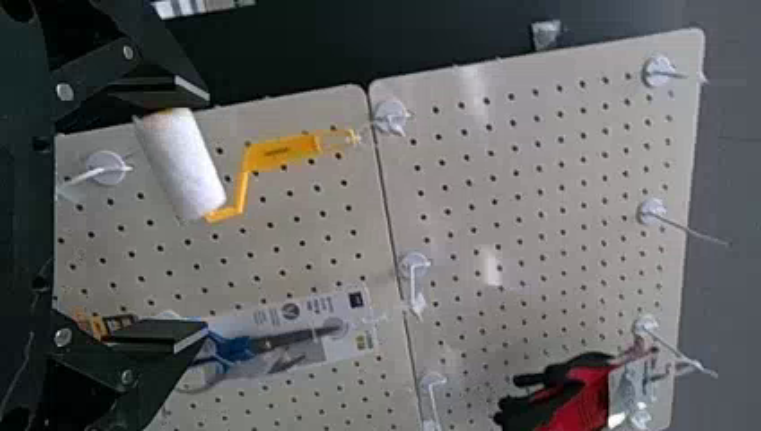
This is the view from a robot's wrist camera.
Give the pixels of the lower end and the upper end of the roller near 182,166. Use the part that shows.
205,216 and 157,112
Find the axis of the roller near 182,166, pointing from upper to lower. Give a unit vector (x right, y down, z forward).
(0.20, 0.87, 0.45)
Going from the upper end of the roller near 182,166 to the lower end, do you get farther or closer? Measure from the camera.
farther
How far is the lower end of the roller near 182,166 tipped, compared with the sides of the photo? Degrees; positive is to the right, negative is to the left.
25
